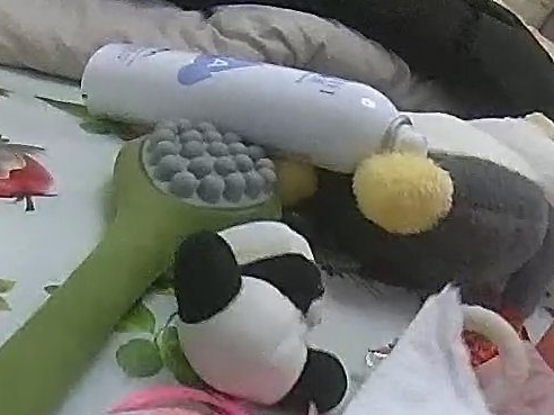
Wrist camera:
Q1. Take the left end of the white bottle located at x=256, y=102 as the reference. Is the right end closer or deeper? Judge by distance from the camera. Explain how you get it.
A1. Ends: right x=425, y=149; left x=83, y=71
Axis, left to right (right, down, forward): [0.86, 0.28, -0.43]
Result: Closer.

